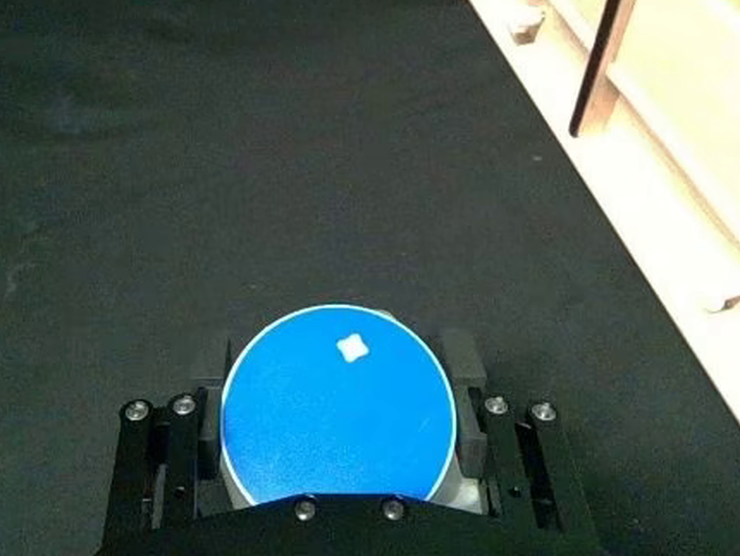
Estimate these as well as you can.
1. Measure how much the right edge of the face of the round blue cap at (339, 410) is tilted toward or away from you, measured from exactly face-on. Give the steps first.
Normal (right, down, forward): x=0.00, y=-0.62, z=-0.79
Result: Toward me by 2°
